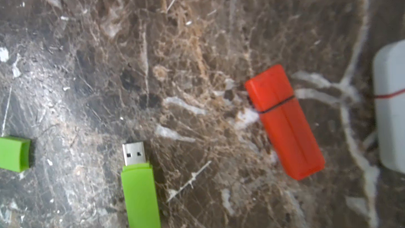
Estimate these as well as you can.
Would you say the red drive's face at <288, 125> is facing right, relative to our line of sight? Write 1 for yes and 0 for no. 1
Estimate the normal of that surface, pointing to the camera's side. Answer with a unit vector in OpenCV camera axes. x=0.19, y=0.05, z=-0.98
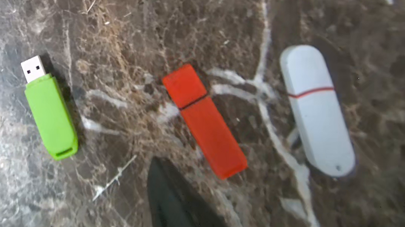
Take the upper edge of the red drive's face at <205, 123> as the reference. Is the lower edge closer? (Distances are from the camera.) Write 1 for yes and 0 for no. 0
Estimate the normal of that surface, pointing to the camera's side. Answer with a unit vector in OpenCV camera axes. x=0.29, y=0.24, z=-0.93
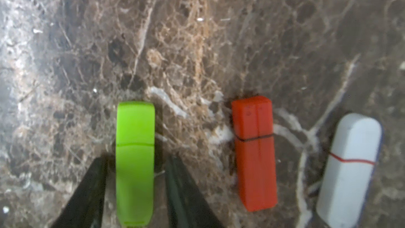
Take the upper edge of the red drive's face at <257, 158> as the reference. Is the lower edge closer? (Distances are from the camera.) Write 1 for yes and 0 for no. 0
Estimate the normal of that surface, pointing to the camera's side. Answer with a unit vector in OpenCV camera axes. x=0.32, y=0.38, z=-0.87
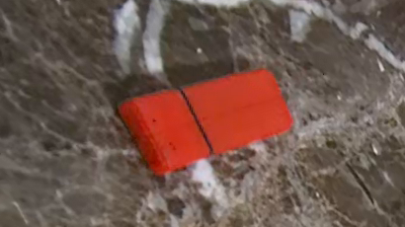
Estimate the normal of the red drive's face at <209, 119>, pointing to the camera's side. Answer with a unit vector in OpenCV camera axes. x=0.61, y=-0.29, z=-0.74
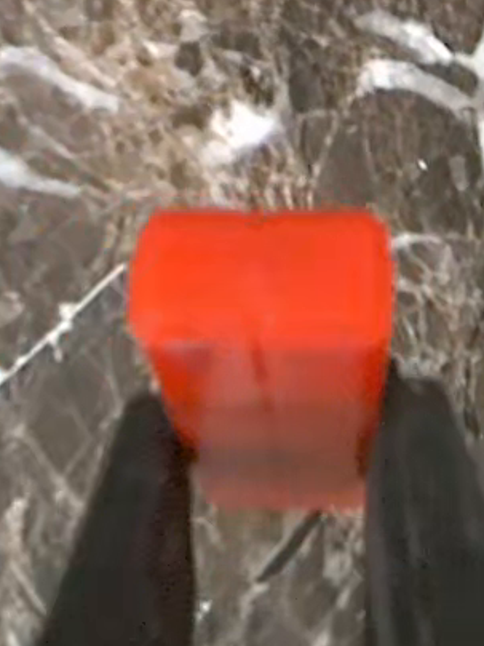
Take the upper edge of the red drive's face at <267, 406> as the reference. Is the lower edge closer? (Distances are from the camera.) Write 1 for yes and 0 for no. 0
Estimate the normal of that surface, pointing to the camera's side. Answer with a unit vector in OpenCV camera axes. x=-0.04, y=0.93, z=-0.37
